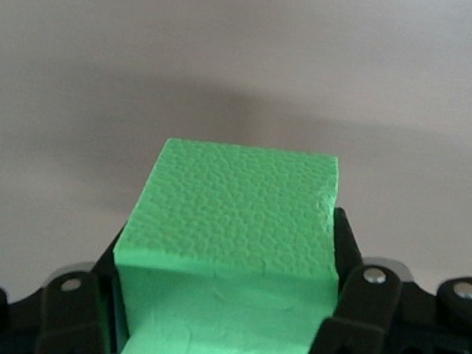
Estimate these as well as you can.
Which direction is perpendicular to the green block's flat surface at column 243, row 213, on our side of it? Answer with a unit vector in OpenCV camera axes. (0.06, -0.81, -0.58)
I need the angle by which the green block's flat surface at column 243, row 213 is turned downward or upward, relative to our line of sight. Up by 50°.
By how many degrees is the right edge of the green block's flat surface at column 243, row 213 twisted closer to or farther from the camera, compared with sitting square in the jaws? Farther by 6°.
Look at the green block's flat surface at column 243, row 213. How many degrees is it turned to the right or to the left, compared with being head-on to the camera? Right by 6°.
